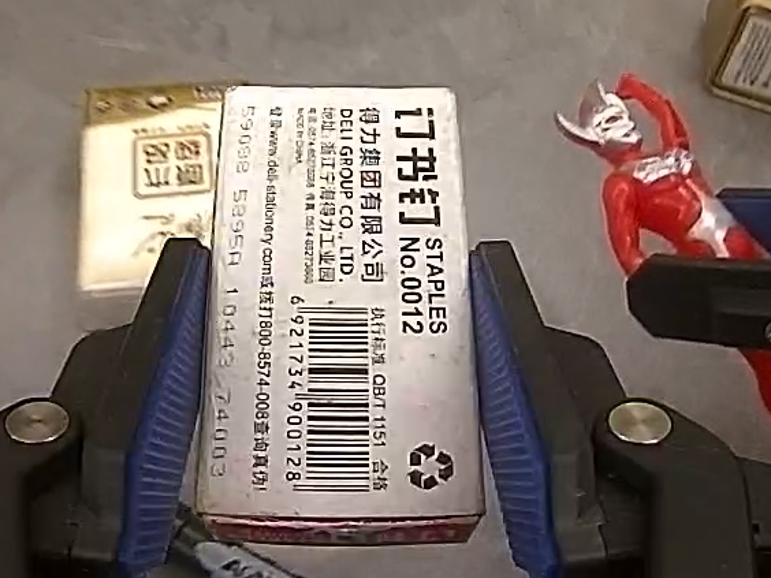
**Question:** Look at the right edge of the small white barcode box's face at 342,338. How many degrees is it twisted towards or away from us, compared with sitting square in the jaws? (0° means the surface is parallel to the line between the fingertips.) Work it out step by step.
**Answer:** Normal (right, down, forward): [0.08, -0.34, -0.94]
Line between the fingertips: [1.00, -0.01, 0.07]
Result: 1° away from us.

